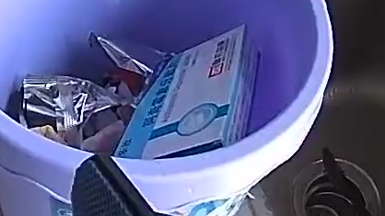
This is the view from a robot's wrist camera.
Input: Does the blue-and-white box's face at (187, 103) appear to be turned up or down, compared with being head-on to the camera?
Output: up
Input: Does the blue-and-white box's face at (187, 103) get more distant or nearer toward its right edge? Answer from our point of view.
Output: nearer
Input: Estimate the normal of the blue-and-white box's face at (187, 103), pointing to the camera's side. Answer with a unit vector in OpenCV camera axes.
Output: [-0.43, -0.78, -0.46]
